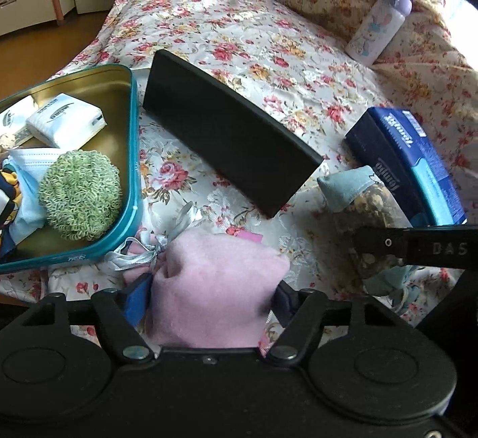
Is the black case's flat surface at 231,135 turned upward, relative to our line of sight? No
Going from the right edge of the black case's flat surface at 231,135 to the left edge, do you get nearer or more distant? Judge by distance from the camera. More distant
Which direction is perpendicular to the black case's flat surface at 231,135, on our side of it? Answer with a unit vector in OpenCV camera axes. x=-0.55, y=0.49, z=-0.68
